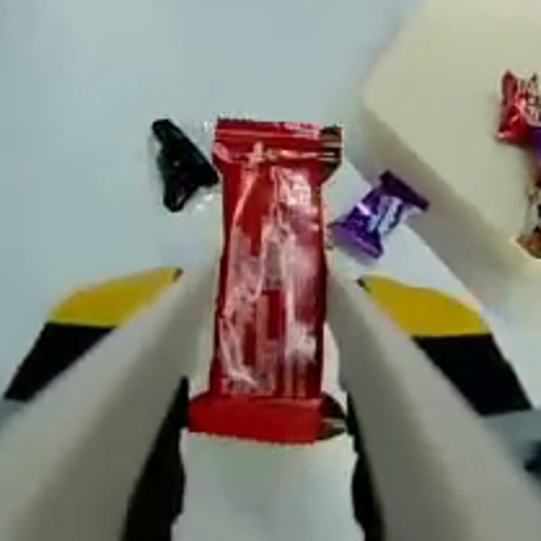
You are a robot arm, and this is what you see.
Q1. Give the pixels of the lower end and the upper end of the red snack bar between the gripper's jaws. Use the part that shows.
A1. (269, 443) and (276, 121)

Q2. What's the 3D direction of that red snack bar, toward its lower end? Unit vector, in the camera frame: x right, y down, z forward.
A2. [-0.02, 0.90, -0.44]

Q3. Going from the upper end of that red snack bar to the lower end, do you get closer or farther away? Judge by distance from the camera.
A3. closer

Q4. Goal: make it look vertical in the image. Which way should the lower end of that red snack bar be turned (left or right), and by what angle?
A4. turn it right by 1°

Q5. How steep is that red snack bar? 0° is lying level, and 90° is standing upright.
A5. 3°

